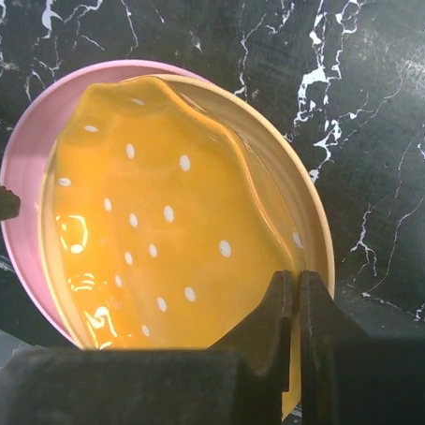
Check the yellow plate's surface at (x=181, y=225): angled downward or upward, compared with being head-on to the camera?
down
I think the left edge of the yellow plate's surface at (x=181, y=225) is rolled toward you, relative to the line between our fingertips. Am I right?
no
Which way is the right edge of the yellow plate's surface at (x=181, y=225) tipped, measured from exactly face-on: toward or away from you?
toward
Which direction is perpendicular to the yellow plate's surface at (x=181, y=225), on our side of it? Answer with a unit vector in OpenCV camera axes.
[-0.72, 0.20, -0.67]
